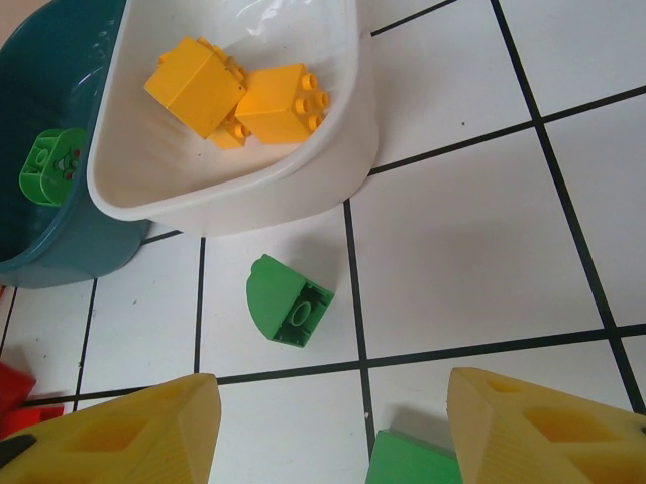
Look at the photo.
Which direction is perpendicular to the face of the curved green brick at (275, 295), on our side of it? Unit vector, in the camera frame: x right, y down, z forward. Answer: x=-0.41, y=-0.34, z=-0.85
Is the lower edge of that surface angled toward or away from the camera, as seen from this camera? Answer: Toward
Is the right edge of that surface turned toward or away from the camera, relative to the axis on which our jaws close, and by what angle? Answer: Toward by 23 degrees
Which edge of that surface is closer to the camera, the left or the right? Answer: Right
